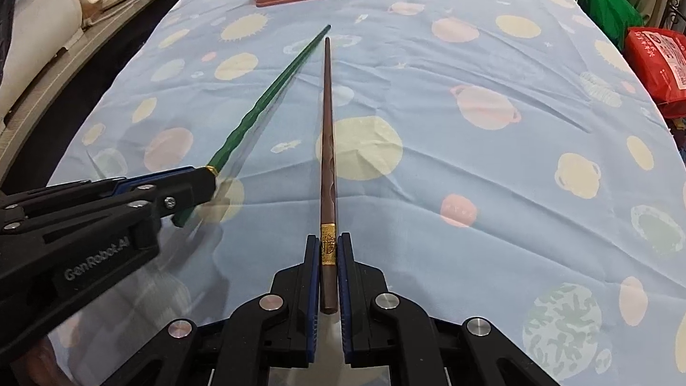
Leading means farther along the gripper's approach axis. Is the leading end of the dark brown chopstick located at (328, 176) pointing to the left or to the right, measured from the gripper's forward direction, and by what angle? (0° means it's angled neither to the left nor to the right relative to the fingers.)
left by 1 degree
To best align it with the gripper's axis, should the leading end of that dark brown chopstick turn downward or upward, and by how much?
turn it down by 31 degrees
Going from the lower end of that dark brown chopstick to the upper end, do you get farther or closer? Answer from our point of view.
farther
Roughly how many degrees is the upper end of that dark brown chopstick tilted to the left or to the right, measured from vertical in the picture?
0 degrees
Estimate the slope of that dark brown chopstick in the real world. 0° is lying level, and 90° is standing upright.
8 degrees
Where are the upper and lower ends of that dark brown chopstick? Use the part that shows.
(327, 37) and (329, 314)
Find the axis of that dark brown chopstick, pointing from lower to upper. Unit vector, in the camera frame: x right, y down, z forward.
(-0.04, -0.77, 0.64)
